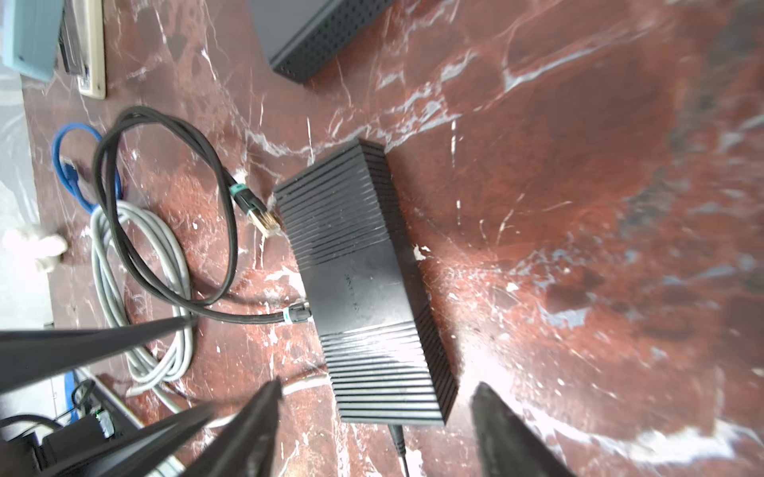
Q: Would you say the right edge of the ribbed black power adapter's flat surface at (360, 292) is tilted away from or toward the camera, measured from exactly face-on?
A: toward
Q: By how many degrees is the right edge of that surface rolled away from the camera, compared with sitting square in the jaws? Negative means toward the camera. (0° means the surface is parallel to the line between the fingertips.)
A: -28
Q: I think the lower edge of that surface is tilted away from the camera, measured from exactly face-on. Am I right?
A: yes
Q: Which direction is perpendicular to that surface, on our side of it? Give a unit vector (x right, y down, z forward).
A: x=-0.43, y=0.12, z=-0.89
